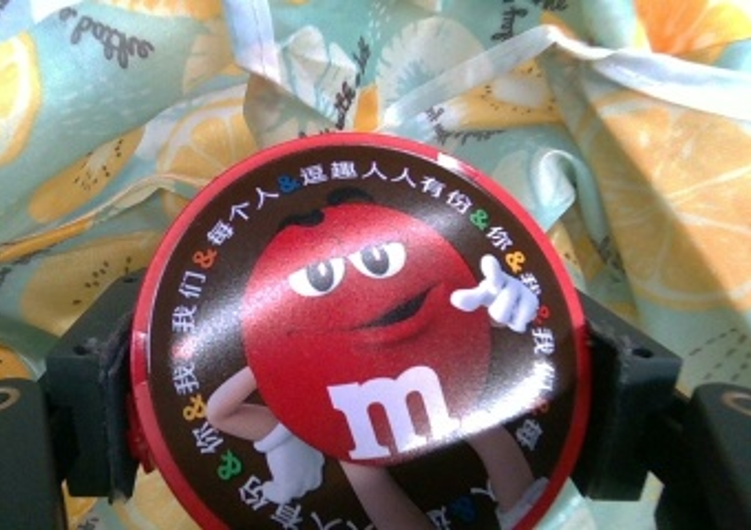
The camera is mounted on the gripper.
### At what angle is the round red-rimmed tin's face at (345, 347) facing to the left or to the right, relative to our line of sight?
9° right.

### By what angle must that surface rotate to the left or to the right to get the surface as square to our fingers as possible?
Turn it 2° left.

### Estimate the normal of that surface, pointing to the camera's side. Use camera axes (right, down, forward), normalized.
[0.21, -0.18, -0.96]

